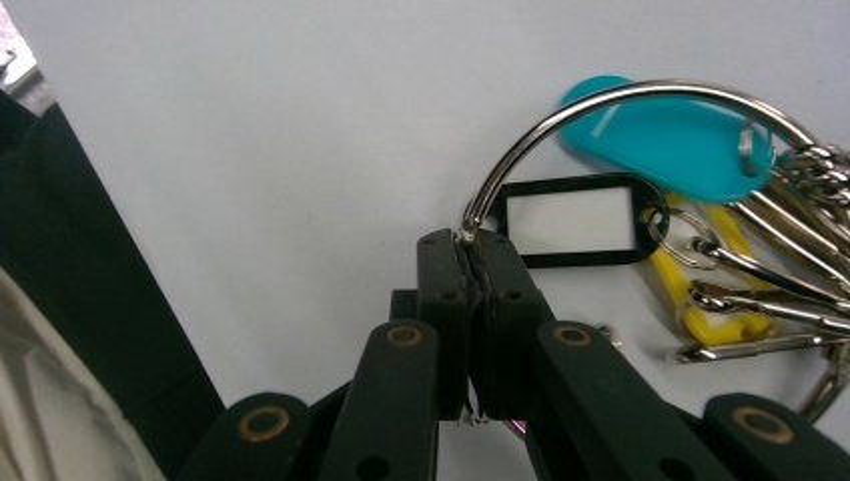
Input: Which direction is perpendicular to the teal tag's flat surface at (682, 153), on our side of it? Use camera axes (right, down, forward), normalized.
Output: (-0.22, -0.16, -0.96)
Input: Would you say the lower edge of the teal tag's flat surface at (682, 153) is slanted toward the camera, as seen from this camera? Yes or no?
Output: yes
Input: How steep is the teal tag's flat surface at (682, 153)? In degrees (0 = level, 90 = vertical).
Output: 4°
